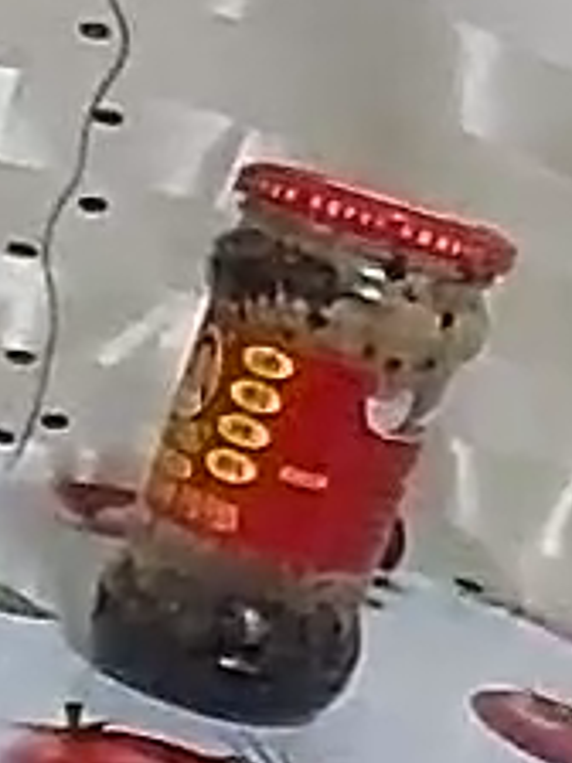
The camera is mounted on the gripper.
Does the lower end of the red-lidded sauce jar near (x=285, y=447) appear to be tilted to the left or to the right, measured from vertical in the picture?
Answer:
Left.
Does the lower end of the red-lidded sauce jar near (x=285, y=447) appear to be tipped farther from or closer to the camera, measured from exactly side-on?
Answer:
Farther.
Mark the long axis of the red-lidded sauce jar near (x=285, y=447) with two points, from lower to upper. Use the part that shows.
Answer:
(x=204, y=711) and (x=370, y=187)
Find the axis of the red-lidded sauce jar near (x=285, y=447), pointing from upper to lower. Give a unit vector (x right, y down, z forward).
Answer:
(-0.27, 0.95, 0.15)
